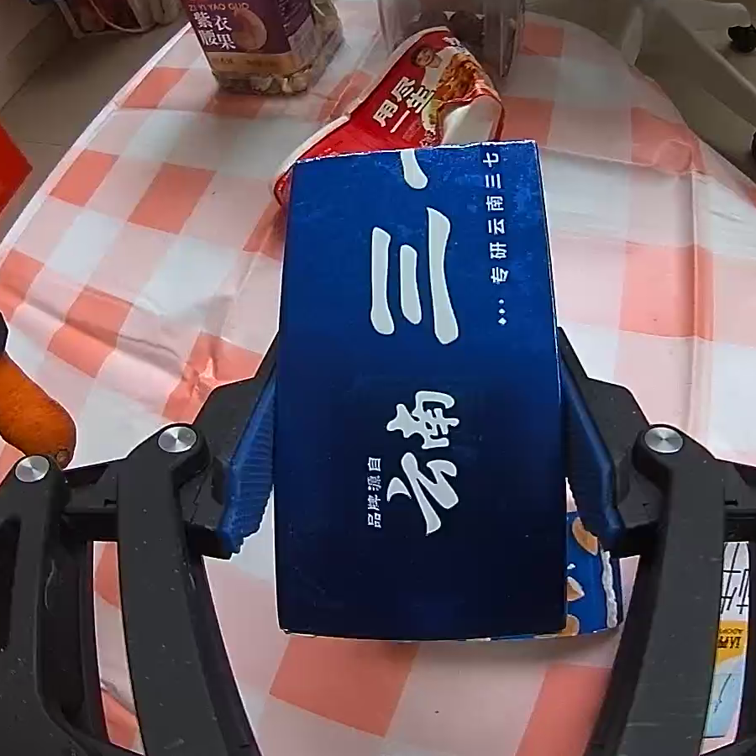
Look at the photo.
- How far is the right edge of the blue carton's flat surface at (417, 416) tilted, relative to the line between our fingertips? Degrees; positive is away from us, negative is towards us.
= -5
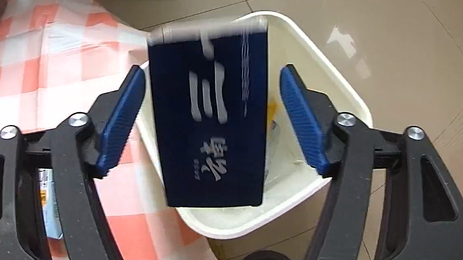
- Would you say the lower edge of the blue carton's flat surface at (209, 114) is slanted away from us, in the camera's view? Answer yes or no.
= Yes
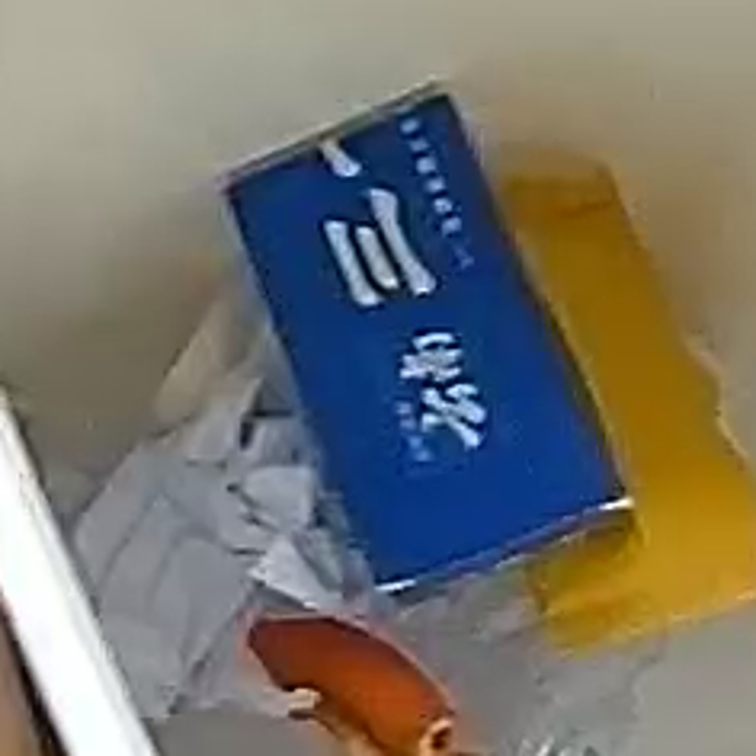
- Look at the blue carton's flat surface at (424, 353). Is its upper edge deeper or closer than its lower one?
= Deeper
